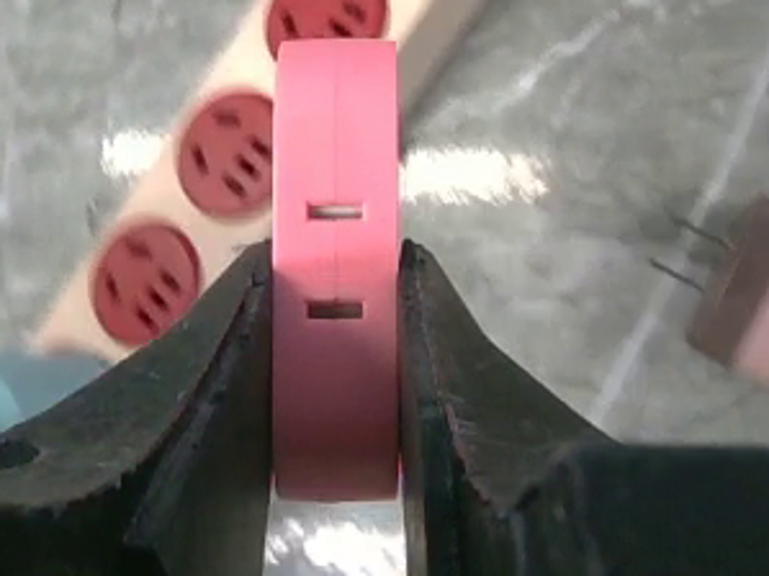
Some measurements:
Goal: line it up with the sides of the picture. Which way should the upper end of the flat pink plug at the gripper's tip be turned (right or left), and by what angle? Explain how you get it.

Ends: upper x=338, y=39; lower x=335, y=500
Result: 0 degrees

